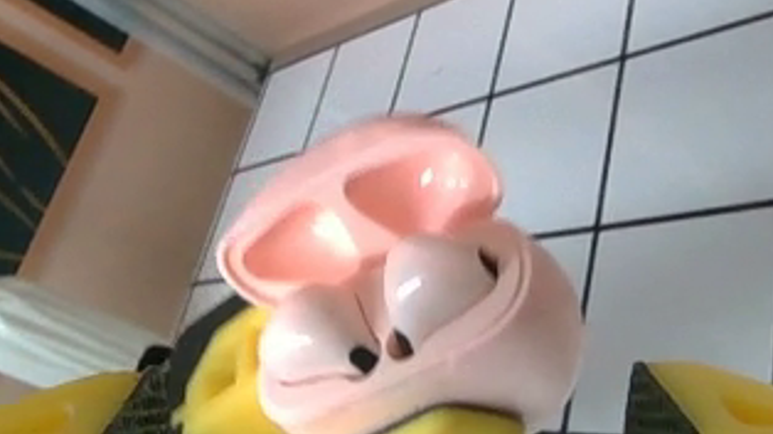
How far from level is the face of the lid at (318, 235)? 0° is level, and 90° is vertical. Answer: 59 degrees
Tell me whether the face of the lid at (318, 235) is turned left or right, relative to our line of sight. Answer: left
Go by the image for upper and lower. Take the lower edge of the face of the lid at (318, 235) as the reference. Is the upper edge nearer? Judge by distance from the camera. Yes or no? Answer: yes
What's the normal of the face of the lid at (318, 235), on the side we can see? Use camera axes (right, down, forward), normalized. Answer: (-0.21, 0.33, -0.92)
